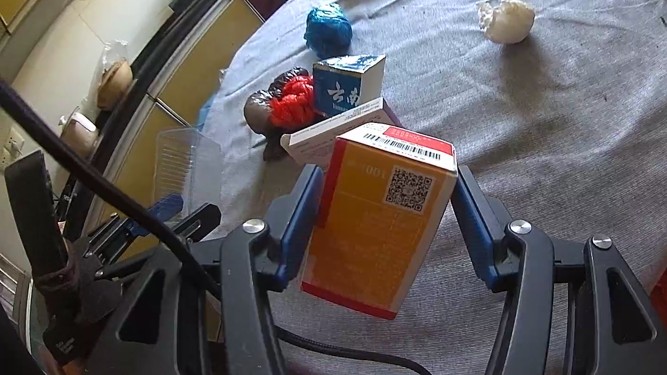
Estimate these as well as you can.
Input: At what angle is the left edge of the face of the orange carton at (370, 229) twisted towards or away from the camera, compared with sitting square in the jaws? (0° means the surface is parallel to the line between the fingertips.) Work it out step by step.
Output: Normal (right, down, forward): x=-0.32, y=0.27, z=-0.91
Line between the fingertips: x=0.99, y=0.03, z=-0.16
Result: 9° away.
